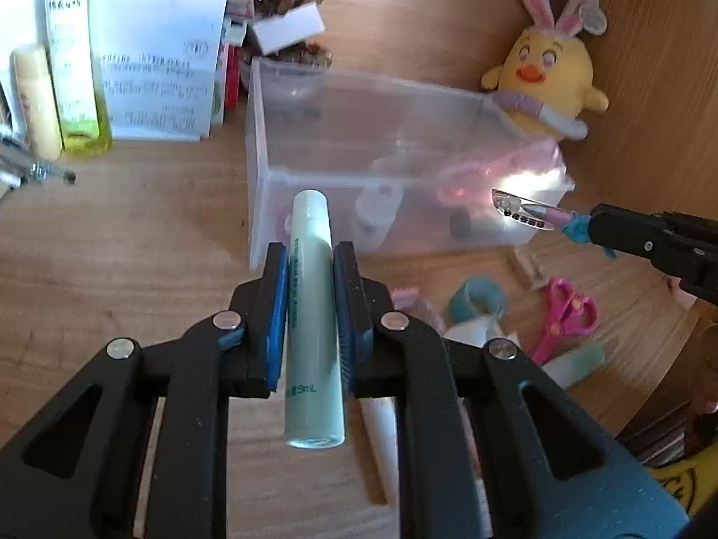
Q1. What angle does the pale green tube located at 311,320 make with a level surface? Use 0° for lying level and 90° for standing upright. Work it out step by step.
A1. Ends: upper 310,190; lower 313,448
Axis, lower to upper (right, down, forward): (-0.11, -0.77, 0.63)
Up: (0.27, -0.59, -0.76)
Result: 3 degrees.

